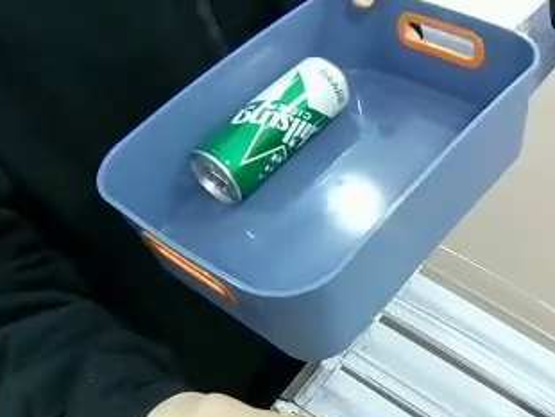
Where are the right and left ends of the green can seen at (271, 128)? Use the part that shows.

(339, 69) and (206, 190)

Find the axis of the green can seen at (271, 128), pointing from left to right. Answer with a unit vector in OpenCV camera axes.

[0.67, -0.68, 0.31]

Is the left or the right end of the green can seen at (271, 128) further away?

right

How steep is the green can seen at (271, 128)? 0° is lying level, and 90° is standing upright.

2 deg

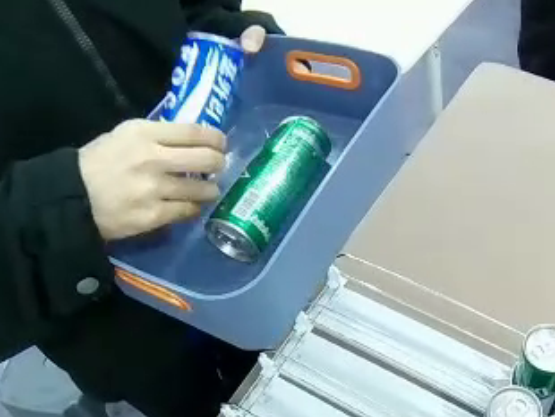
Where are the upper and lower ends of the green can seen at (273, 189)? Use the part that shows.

(315, 122) and (232, 257)

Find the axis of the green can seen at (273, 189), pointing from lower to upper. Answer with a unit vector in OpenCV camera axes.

[0.46, -0.77, 0.44]

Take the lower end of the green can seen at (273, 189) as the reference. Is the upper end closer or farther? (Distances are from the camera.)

farther

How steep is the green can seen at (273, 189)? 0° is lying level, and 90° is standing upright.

5 deg

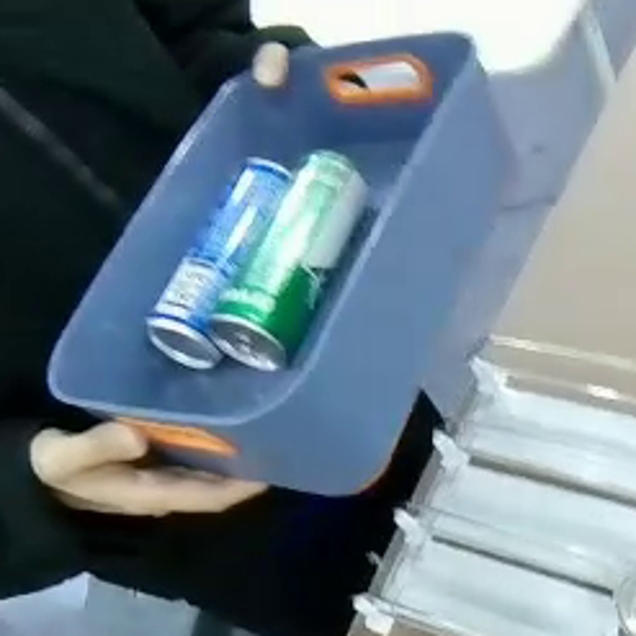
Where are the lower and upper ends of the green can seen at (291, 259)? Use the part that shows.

(239, 362) and (347, 159)

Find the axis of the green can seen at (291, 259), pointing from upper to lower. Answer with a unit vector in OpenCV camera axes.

[-0.39, 0.81, -0.43]

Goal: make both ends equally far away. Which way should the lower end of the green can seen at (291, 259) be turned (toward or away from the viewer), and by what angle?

turn it away from the viewer by 28 deg

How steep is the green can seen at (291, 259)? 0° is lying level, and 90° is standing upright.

0 deg

